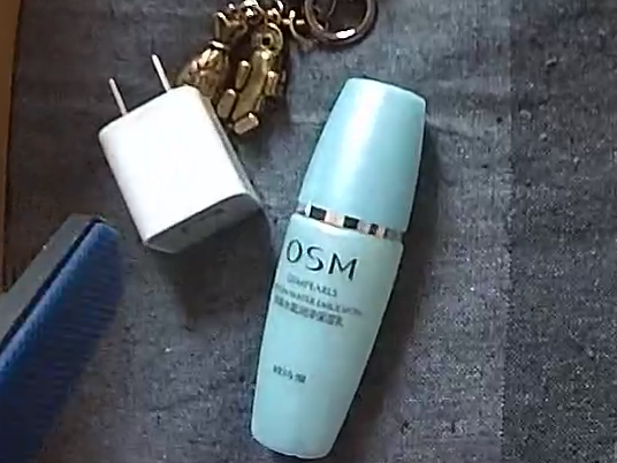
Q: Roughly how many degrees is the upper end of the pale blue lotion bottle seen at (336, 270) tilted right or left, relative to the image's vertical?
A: right by 15°
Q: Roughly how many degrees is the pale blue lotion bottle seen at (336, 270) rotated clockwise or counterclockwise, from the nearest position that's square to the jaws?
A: clockwise by 17°
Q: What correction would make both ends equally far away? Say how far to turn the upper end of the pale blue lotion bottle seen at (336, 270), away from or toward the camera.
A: turn it away from the camera by 5°
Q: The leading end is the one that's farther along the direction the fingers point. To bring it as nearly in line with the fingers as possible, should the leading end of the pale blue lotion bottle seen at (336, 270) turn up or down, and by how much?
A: turn it down by 58°
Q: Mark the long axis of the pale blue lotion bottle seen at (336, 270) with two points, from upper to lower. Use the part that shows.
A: (386, 84) and (287, 455)
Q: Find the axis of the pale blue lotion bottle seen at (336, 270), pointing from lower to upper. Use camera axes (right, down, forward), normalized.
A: [0.27, -0.96, -0.04]
